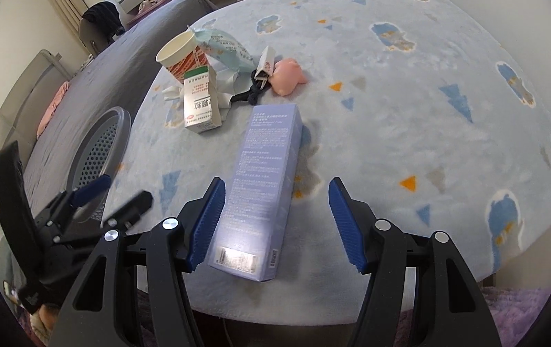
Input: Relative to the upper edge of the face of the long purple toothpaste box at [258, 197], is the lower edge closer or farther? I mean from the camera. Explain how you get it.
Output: Normal (right, down, forward): x=-0.30, y=-0.41, z=-0.86
Result: closer
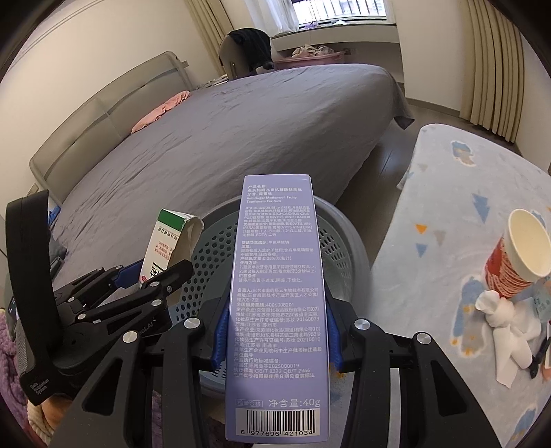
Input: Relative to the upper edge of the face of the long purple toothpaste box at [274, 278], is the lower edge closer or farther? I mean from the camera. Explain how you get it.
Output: Normal (right, down, forward): x=-0.03, y=-0.59, z=-0.81
Result: closer
